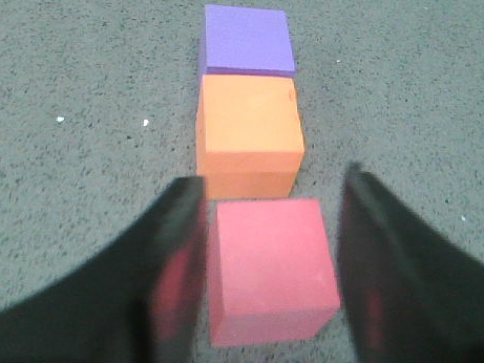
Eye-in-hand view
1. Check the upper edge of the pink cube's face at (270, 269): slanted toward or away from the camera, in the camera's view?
Away
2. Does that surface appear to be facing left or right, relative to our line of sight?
Right
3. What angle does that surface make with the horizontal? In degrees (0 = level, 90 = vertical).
1 deg
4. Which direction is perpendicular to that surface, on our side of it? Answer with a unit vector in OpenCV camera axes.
x=0.14, y=-0.50, z=-0.86
